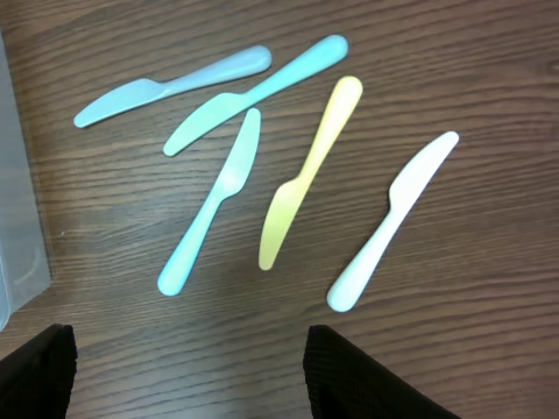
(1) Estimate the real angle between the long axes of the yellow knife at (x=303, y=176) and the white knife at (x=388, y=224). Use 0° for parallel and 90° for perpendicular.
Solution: 2°
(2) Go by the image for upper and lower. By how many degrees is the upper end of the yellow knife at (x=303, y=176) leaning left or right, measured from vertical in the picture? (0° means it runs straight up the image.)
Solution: 29° right
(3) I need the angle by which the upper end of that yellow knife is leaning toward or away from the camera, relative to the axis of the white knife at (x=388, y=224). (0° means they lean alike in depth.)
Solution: 2° toward
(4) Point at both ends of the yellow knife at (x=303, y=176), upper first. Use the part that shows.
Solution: (x=358, y=78) and (x=254, y=265)
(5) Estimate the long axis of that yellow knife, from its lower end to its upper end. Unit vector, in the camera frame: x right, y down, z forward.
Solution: [0.48, -0.88, 0.06]
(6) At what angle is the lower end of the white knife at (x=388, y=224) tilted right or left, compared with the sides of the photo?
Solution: 31° left
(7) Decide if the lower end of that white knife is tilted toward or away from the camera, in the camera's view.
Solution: toward
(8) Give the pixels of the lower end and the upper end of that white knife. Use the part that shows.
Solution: (x=336, y=311) and (x=444, y=128)
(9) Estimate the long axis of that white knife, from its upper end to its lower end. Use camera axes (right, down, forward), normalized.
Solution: [-0.49, 0.87, -0.09]
